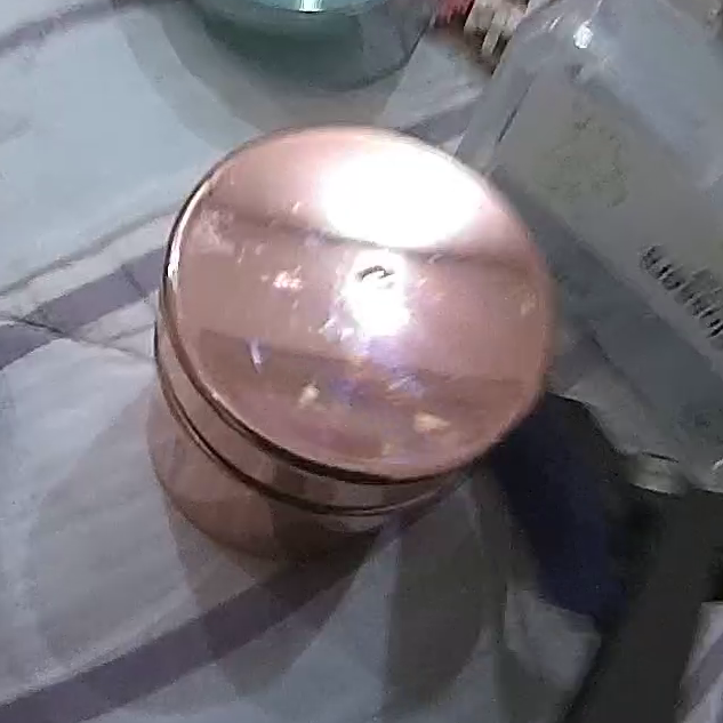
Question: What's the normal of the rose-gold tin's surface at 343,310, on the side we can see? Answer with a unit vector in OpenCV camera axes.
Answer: [0.26, -0.36, -0.90]

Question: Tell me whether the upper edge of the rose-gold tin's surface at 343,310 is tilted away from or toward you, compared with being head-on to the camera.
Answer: Away from me.

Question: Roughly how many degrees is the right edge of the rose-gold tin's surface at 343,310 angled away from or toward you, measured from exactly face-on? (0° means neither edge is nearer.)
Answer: 15 degrees away from me.

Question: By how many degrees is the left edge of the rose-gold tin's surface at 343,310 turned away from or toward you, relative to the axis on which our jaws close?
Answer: 3 degrees toward me.

